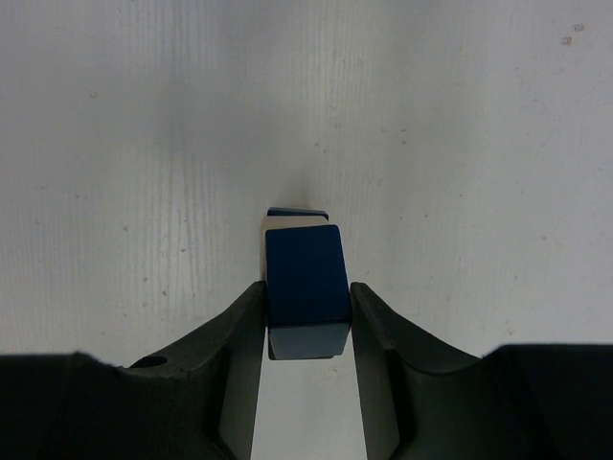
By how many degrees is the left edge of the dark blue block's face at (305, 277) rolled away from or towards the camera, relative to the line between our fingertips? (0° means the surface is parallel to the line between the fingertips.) Towards the camera by 1°
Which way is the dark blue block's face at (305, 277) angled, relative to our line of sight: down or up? Up
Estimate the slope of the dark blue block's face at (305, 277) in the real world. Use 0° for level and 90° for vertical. 29°
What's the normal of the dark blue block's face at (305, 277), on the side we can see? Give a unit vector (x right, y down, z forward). (-0.01, -0.37, -0.93)
